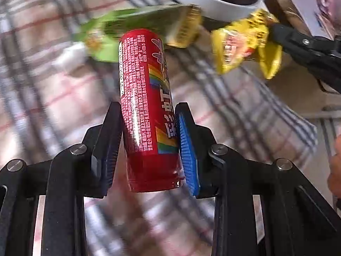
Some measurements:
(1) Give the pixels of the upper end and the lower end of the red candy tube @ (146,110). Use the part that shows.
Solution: (137,29) and (156,191)
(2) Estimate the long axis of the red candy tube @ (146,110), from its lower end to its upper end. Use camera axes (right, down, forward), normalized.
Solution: (-0.15, -0.97, 0.20)
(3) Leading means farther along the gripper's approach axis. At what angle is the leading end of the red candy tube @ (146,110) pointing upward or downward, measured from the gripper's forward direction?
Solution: 43° up
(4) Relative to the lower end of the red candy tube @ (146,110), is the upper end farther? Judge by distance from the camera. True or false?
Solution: true
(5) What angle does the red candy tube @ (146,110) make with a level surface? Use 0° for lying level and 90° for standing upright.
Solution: 3°
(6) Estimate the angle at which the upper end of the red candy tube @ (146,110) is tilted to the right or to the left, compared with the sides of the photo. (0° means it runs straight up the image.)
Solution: 7° left
